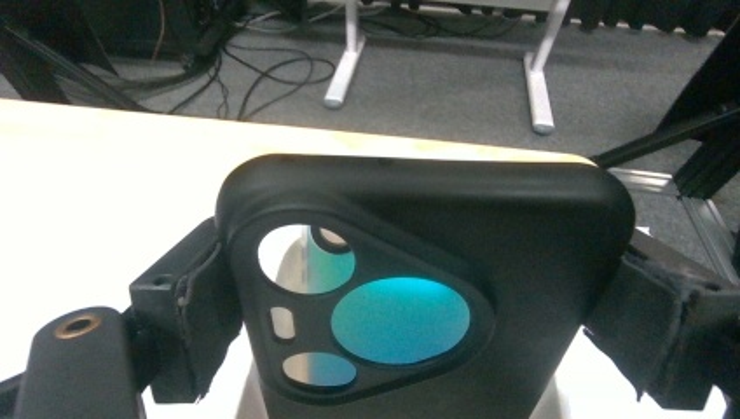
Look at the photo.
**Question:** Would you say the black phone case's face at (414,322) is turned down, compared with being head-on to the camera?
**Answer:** yes

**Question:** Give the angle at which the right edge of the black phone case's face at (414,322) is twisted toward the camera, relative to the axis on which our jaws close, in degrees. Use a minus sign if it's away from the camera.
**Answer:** 1

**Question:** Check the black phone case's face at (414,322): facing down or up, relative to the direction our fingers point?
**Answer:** down

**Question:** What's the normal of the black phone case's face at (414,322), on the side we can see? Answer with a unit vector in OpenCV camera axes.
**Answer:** (-0.02, 0.47, -0.88)

